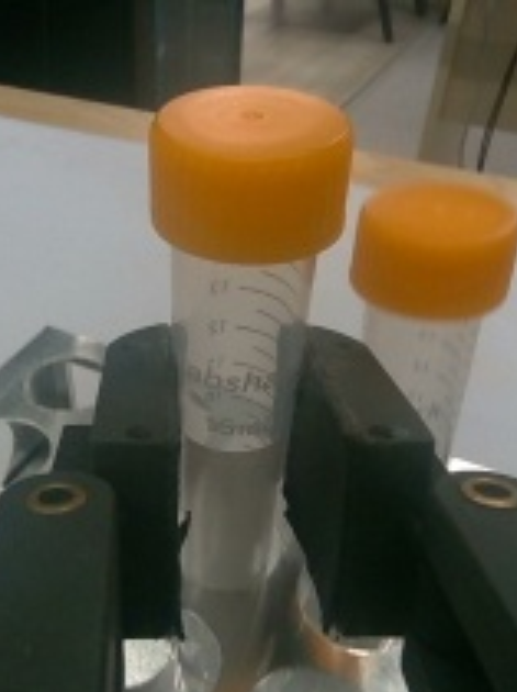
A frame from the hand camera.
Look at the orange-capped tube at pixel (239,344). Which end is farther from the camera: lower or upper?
the lower end
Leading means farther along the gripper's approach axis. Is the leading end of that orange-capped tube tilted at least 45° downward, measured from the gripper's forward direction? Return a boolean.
true
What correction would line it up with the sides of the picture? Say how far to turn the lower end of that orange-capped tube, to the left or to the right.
turn it to the right by 4°
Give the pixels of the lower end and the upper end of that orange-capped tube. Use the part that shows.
(223,589) and (256,87)
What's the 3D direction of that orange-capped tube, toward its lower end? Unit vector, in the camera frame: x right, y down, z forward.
x=-0.06, y=0.72, z=0.69
